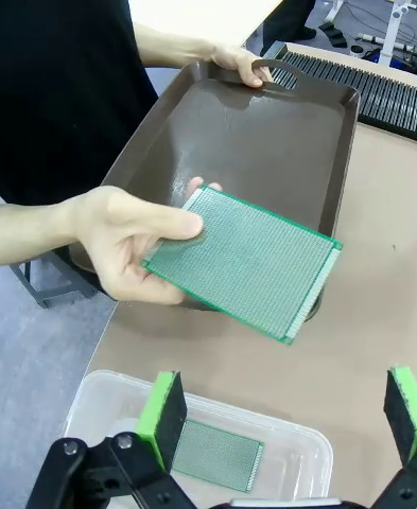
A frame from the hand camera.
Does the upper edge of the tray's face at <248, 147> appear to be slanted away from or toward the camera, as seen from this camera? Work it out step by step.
Normal (right, down, forward): x=-0.13, y=-0.49, z=-0.86
Result: away

